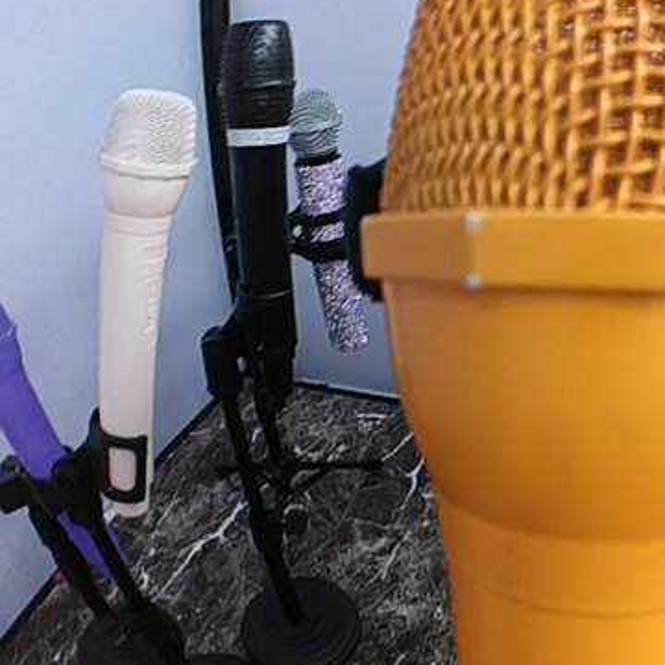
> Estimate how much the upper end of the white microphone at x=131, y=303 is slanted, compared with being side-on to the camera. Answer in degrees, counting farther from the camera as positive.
-28
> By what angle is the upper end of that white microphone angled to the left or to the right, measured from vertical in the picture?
4 degrees right
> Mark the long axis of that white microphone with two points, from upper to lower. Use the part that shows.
x=160, y=90 and x=133, y=517
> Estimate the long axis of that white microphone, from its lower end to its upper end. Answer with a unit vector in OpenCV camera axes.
x=0.19, y=-0.88, z=-0.43
